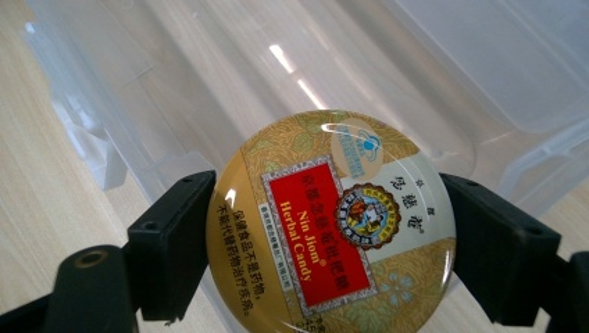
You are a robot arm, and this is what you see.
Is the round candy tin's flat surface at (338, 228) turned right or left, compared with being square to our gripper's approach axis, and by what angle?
3 deg left.

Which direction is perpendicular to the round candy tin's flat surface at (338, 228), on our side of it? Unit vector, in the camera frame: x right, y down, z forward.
[-0.03, -0.15, -0.99]

